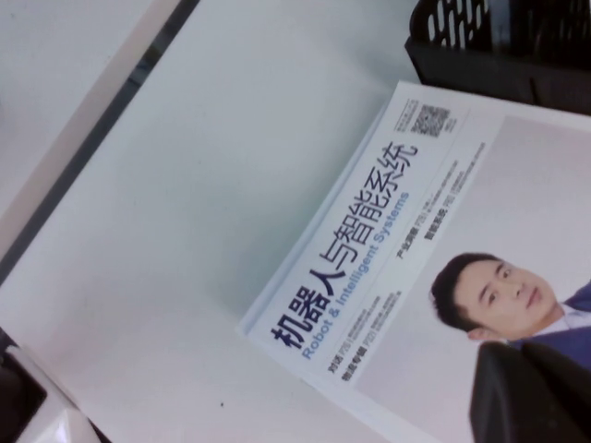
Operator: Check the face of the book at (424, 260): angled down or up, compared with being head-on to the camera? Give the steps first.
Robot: Normal (right, down, forward): [-0.43, -0.45, -0.78]
Result: up
